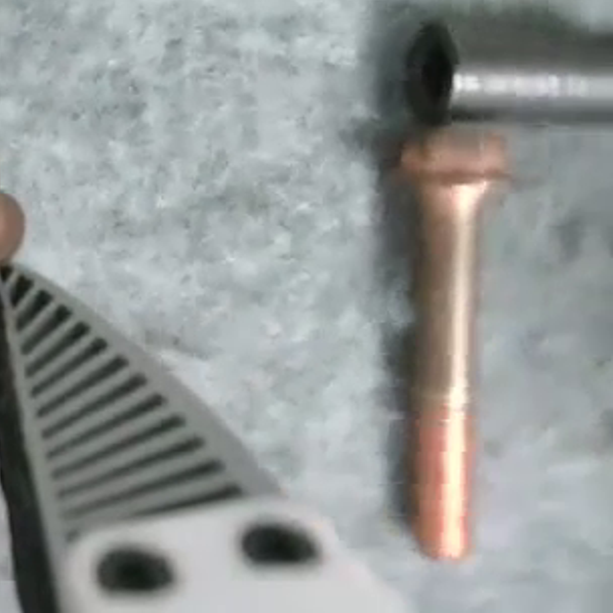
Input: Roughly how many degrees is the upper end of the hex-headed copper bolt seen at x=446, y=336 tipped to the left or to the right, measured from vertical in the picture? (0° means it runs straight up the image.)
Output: To the right by 1°
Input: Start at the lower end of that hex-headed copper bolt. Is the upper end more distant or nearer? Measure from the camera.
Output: Nearer
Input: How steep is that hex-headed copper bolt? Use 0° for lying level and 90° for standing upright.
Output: 5°
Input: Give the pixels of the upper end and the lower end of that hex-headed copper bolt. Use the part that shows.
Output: x=450, y=129 and x=440, y=559
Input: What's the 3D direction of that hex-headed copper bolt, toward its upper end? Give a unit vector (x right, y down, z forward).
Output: [0.04, -0.97, -0.23]
